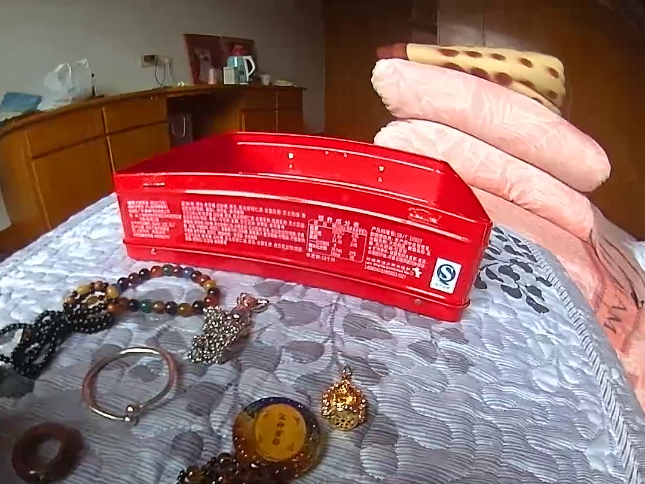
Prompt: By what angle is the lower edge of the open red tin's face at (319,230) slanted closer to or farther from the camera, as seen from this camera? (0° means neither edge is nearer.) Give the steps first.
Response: Normal (right, down, forward): [-0.19, 0.37, -0.91]
Result: 20 degrees farther

